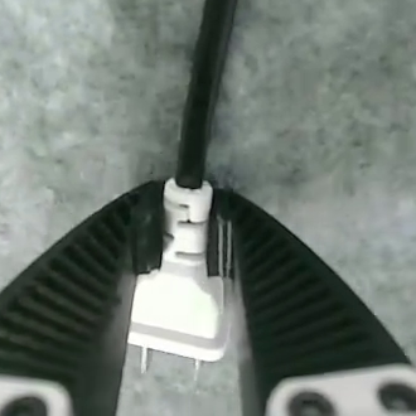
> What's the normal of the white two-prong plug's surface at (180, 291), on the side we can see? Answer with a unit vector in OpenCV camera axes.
[-0.07, 0.57, -0.82]
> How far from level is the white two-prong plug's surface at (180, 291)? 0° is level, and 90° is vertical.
6 degrees.
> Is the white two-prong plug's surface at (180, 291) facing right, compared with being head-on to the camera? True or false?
False.
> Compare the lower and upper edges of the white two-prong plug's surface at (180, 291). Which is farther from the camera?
The lower edge.
